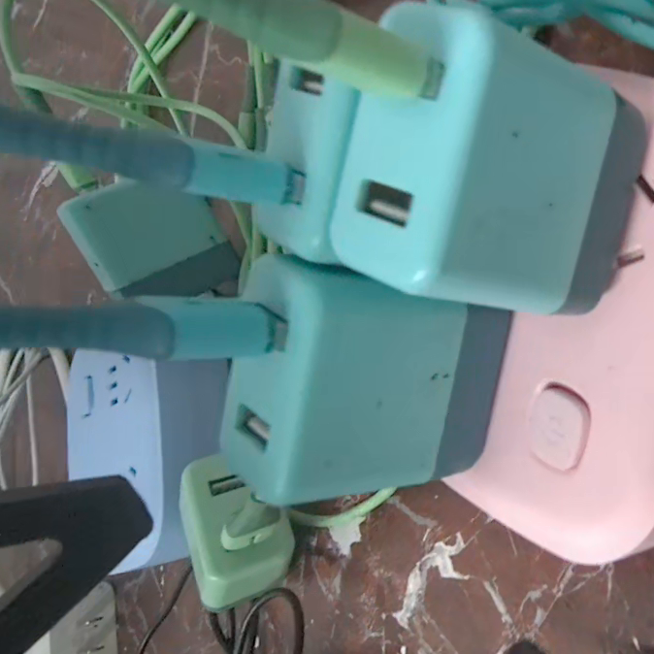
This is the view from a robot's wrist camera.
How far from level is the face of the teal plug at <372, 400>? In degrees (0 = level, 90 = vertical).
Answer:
86°
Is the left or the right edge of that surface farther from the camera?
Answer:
right
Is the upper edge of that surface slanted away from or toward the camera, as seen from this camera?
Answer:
toward
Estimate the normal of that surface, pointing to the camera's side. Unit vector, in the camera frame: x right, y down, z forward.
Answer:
(0.41, 0.32, -0.85)
